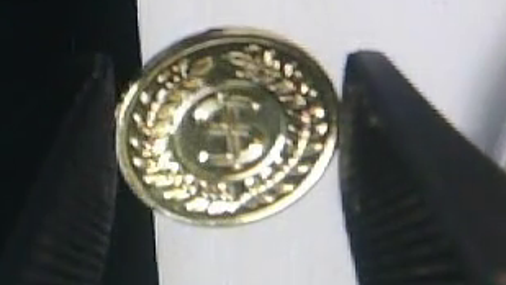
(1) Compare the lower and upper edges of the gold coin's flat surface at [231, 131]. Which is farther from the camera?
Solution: The lower edge
